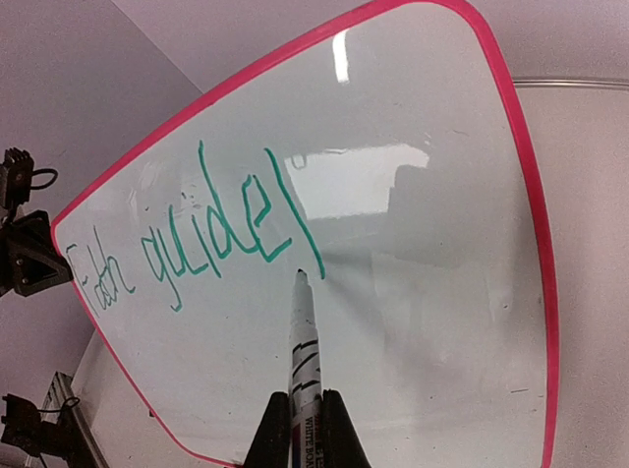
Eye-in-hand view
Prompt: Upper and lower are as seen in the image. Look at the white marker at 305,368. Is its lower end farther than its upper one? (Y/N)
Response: N

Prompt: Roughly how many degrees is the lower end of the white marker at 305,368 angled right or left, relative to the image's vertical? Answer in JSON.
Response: {"direction": "right", "degrees": 1}

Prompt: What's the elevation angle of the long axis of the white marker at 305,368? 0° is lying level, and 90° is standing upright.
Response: 20°

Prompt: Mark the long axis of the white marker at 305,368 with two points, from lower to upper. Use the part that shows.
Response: 307,467 and 303,269

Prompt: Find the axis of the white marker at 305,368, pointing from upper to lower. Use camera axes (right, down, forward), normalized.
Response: (0.04, 0.49, -0.87)

